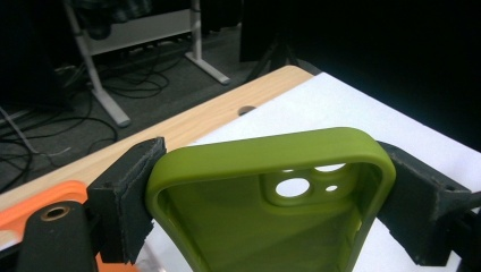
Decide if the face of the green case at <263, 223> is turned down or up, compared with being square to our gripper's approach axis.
down
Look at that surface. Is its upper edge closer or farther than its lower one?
closer
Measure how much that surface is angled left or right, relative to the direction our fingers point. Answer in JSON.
{"direction": "right", "degrees": 2}
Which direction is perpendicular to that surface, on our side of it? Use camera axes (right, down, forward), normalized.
x=0.03, y=0.60, z=-0.80
